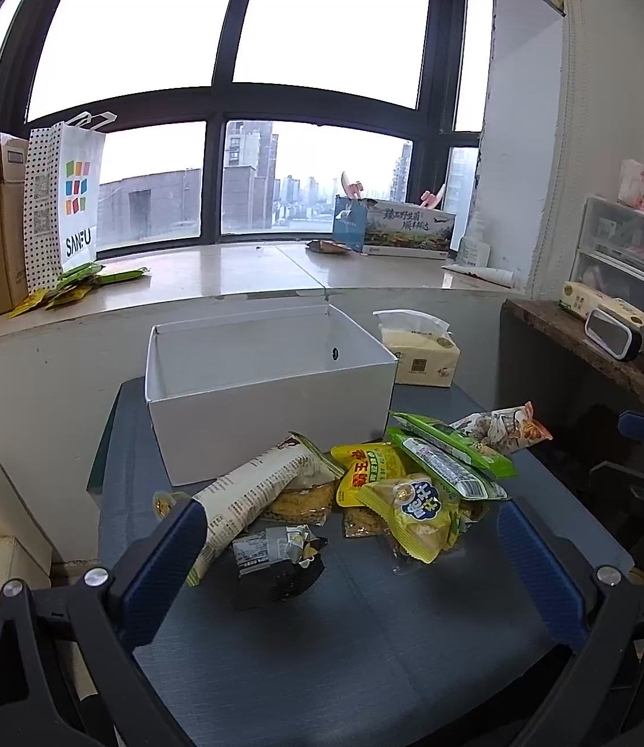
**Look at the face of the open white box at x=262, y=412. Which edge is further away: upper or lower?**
The lower edge

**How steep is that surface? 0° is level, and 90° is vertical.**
90°

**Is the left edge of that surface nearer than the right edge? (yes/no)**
Yes

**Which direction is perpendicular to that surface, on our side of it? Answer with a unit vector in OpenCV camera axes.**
x=0.38, y=0.48, z=-0.79

